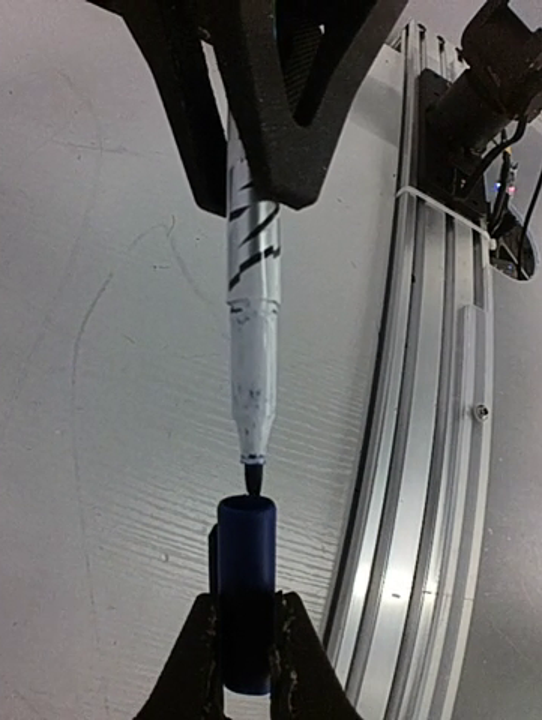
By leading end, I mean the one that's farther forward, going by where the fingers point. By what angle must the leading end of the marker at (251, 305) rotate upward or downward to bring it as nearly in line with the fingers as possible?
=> turn it downward by 63°
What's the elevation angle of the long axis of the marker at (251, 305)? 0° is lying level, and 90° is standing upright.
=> 19°
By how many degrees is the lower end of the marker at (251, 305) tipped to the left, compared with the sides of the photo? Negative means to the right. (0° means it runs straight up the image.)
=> -2
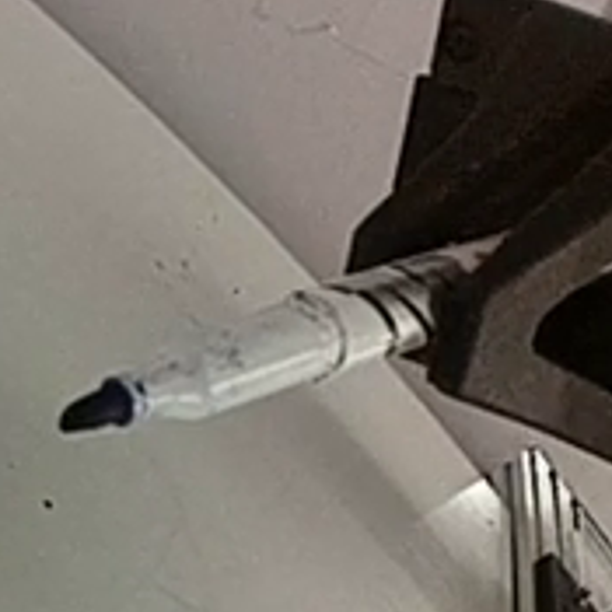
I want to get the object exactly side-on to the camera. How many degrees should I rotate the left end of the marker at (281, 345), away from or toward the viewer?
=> turn it away from the viewer by 47°
